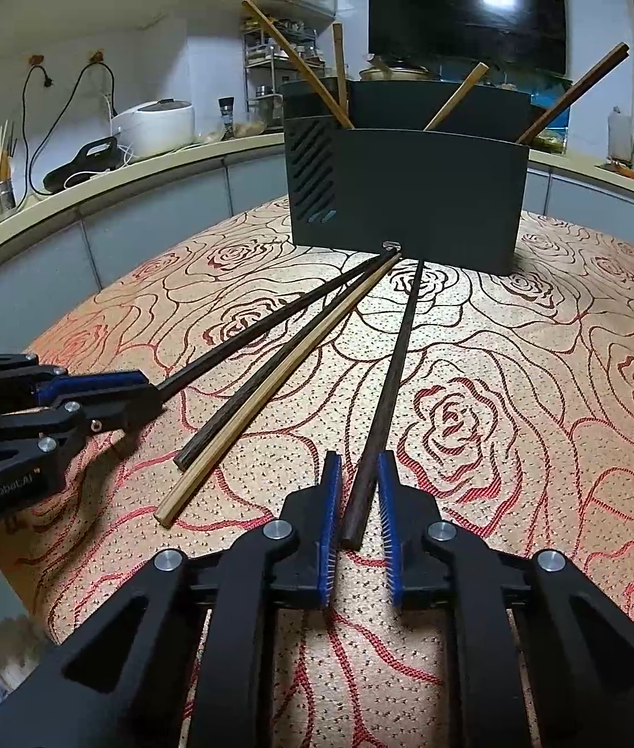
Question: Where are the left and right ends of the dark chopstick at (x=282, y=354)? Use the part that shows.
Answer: (x=177, y=466) and (x=394, y=249)

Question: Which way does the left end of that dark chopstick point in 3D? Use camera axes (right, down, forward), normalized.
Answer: [-0.48, 0.58, -0.66]

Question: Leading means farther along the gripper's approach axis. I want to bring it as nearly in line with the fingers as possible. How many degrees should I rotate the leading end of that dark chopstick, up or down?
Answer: turn it 25° down

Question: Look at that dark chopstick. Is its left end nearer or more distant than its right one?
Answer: nearer

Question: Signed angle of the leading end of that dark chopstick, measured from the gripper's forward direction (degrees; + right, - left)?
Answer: 26

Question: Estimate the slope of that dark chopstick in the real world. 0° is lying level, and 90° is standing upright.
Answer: 1°

